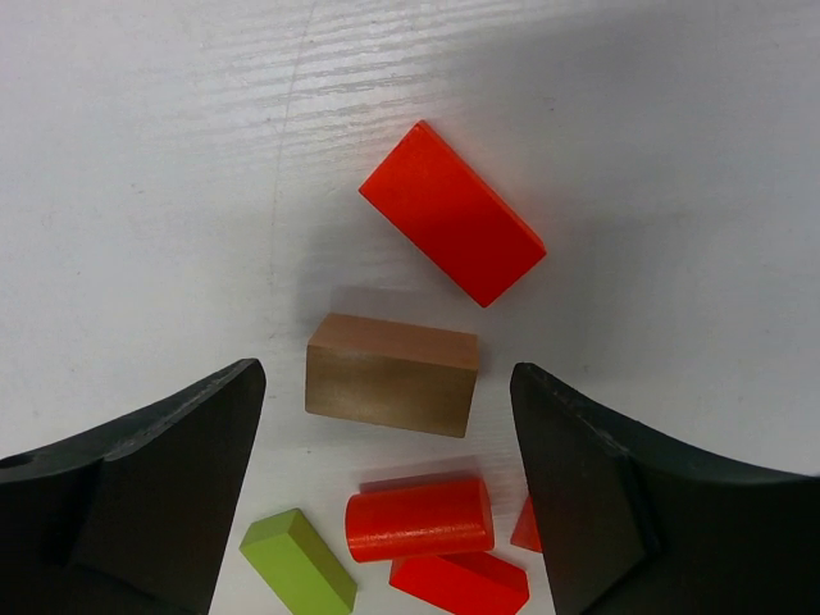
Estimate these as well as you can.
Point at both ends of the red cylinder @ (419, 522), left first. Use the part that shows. (345, 532) and (491, 512)
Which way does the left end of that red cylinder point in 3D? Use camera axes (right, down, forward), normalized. x=-0.97, y=0.20, z=0.13
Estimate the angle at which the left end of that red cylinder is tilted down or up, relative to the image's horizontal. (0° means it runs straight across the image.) down by 8°
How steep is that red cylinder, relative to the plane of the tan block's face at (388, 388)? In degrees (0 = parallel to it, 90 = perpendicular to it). 3°
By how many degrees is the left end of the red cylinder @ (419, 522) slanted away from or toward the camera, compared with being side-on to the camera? away from the camera by 11°
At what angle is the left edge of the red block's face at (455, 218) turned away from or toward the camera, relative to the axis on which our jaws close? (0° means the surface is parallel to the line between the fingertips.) away from the camera by 7°
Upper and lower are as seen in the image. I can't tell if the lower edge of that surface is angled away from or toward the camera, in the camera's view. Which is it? away from the camera
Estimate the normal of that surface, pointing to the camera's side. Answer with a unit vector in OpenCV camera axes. x=-0.12, y=0.40, z=-0.91
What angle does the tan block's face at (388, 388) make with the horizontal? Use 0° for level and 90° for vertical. 3°
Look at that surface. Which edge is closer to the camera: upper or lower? the upper edge
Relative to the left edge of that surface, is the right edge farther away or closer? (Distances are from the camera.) closer
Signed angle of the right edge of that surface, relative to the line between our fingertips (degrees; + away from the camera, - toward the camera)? -7
